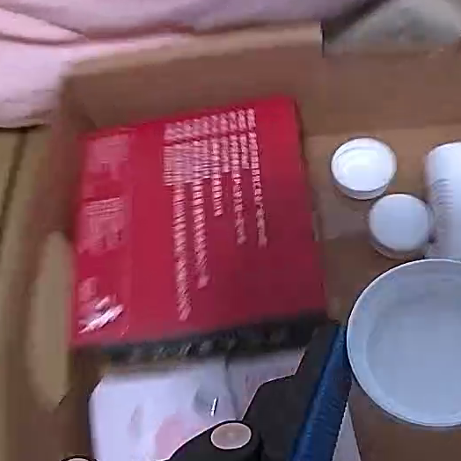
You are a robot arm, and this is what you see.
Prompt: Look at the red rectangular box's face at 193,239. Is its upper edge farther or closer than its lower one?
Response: Farther.

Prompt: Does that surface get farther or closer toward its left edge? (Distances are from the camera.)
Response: Farther.

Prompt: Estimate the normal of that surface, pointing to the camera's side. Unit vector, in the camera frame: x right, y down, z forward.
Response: [-0.19, -0.44, -0.88]

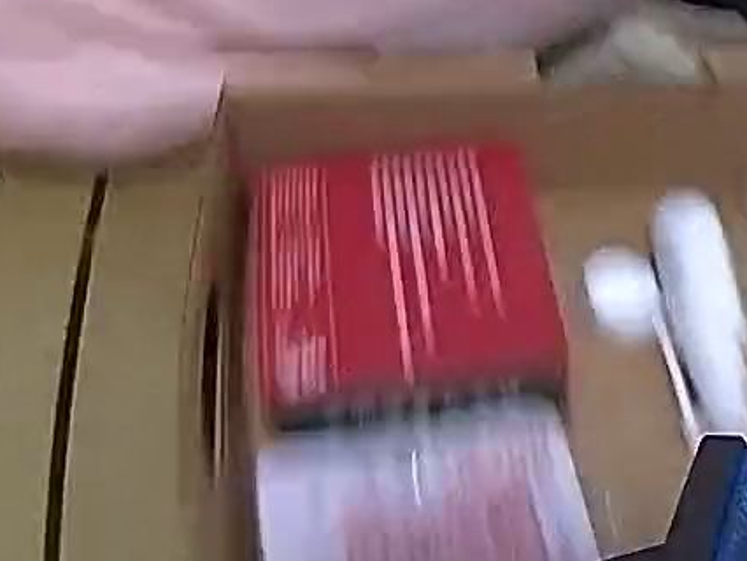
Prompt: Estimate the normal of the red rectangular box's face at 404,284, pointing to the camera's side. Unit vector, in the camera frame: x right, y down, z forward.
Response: [-0.06, -0.63, -0.78]

